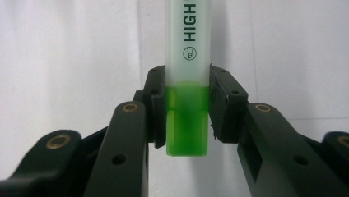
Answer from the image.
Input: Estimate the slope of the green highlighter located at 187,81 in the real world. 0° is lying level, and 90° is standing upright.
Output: 5 deg
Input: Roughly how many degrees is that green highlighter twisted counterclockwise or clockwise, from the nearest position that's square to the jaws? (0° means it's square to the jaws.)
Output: CW by 2 deg
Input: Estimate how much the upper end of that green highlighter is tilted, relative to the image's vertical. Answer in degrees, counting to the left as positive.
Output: -2
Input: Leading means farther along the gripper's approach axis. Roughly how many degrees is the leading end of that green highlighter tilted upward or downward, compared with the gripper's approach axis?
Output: Up by 75 deg
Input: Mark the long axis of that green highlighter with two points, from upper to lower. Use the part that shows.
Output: 190,0 and 184,156
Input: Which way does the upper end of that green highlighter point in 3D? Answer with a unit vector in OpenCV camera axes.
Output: x=0.03, y=-1.00, z=-0.05
